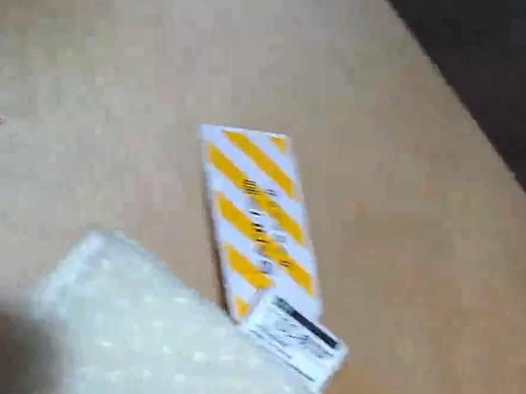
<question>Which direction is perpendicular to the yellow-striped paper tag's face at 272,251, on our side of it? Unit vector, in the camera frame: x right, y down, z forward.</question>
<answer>(0.45, -0.34, -0.83)</answer>
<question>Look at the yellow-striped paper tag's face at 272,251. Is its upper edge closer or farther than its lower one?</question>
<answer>Farther.</answer>
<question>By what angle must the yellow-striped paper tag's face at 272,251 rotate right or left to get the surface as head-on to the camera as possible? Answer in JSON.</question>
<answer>{"turn": "left", "degrees": 29}</answer>
